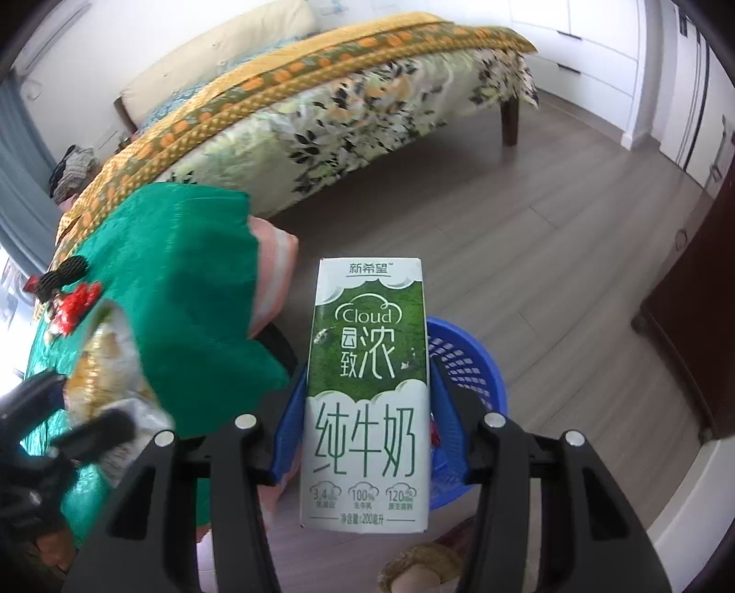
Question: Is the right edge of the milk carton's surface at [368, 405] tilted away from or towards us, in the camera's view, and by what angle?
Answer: towards by 2°

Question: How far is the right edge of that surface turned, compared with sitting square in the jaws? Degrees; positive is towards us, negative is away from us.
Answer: 2

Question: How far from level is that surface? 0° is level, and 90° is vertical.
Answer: 11°

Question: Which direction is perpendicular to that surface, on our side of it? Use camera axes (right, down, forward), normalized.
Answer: (-0.03, -0.50, -0.87)

